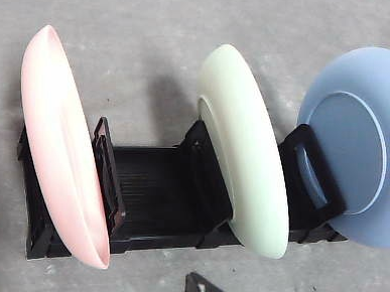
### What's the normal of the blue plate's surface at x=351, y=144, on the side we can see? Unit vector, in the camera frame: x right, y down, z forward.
(-0.93, 0.08, -0.36)

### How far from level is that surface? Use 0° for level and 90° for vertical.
78 degrees

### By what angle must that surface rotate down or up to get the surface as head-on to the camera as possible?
turn it up by 7 degrees

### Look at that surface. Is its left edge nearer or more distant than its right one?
more distant

